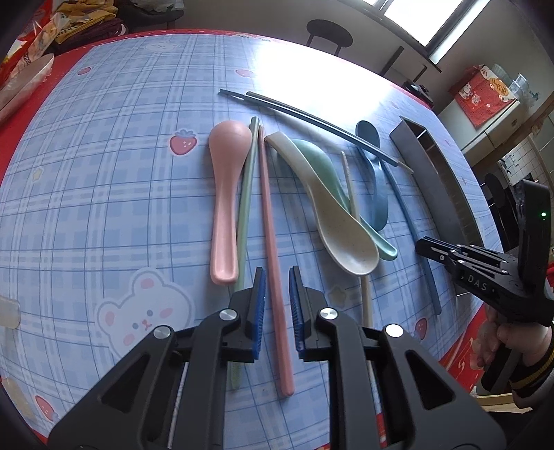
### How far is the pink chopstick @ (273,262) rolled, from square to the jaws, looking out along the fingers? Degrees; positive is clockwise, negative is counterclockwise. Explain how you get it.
Ends: upper (259,125); lower (288,396)
Axis, lower to upper (right, down, forward): x=-0.11, y=-0.92, z=0.38
Fingers: x=-0.01, y=-0.28, z=0.96
Result: -8

